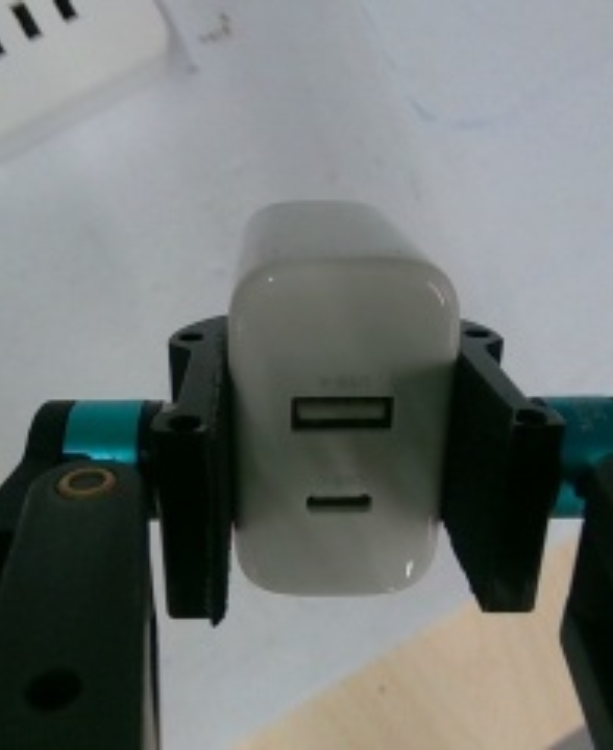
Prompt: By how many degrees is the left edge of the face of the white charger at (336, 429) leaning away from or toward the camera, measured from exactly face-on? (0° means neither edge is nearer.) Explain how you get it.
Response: Normal (right, down, forward): (0.08, 0.33, -0.94)
Result: toward by 7°

